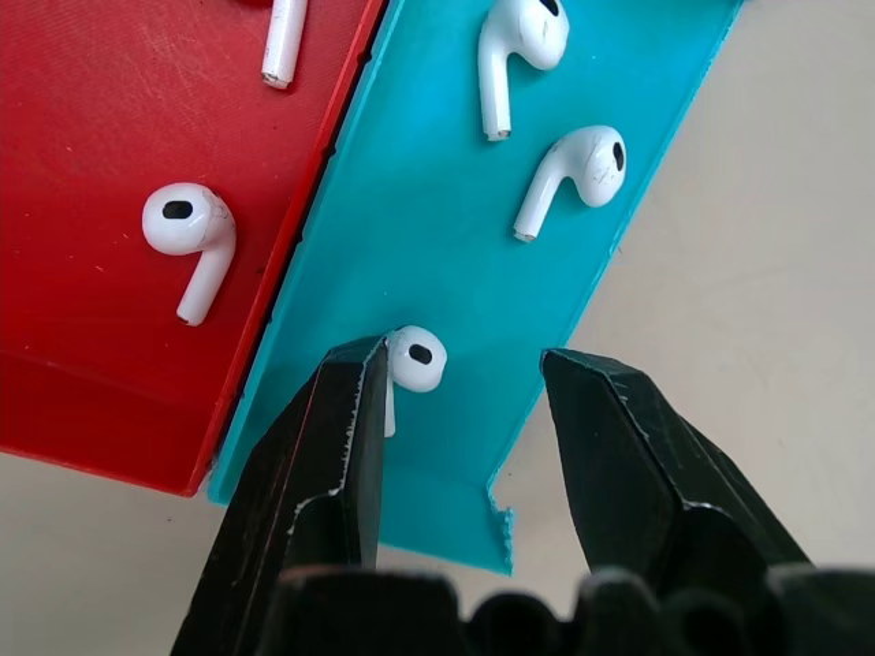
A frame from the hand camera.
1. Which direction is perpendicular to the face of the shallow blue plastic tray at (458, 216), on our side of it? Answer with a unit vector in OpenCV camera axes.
x=0.16, y=0.28, z=-0.95
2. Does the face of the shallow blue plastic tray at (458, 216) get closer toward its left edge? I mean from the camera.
yes
